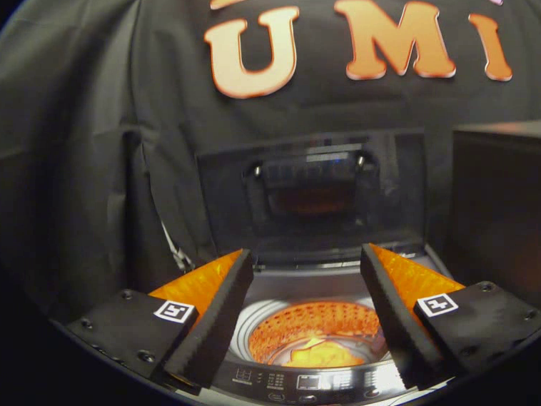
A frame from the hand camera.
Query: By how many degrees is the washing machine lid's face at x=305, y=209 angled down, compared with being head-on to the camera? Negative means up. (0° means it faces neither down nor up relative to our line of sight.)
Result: 23
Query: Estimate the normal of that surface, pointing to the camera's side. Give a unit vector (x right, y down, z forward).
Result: x=-0.21, y=0.36, z=-0.91
